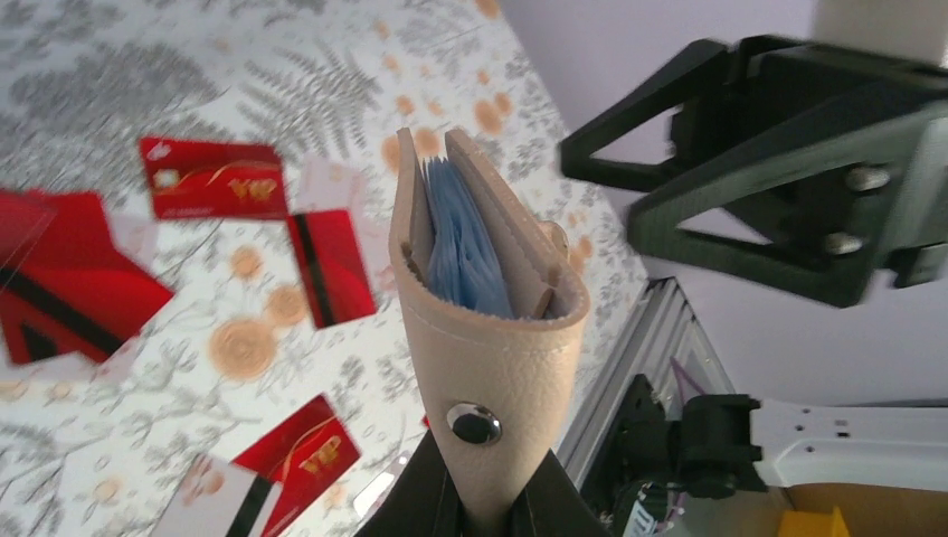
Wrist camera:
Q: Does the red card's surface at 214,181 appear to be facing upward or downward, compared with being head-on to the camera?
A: upward
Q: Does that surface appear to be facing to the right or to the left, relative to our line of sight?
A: to the right
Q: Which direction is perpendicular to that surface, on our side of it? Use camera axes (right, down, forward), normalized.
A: (0.68, -0.26, -0.69)
